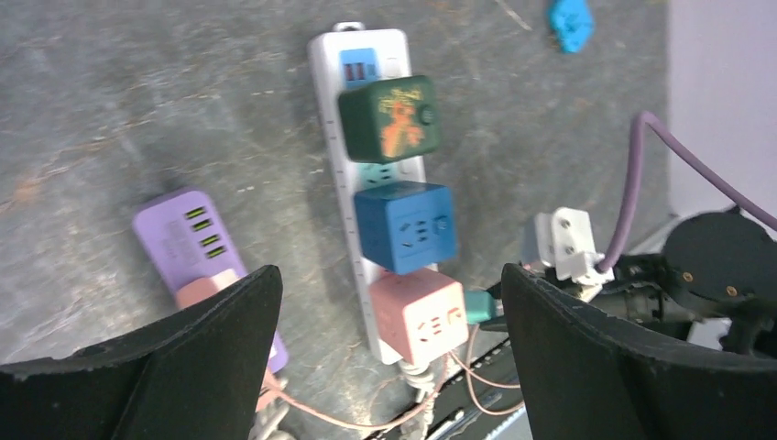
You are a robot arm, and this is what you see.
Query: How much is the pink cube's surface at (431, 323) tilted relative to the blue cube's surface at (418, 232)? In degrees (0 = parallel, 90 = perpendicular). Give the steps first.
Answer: Normal (right, down, forward): [0.50, 0.18, -0.85]
Other normal: [0.49, 0.16, -0.86]
Result: 1 degree.
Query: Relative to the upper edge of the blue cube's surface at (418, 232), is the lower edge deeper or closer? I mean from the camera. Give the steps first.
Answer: Normal (right, down, forward): [0.49, 0.16, -0.86]
Result: Deeper.
